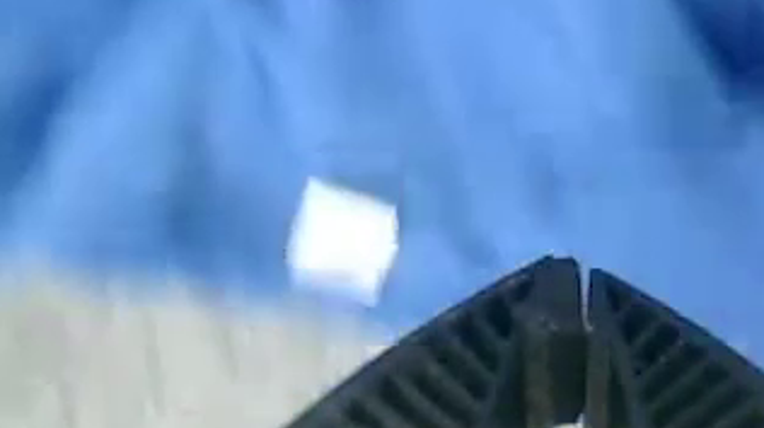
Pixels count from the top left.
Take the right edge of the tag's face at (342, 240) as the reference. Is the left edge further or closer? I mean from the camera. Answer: Further.
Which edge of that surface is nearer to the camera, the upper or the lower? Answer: Upper.
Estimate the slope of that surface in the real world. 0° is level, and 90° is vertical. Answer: 1°.
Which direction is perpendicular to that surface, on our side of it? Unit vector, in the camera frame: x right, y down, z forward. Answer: (-0.22, 0.44, -0.87)
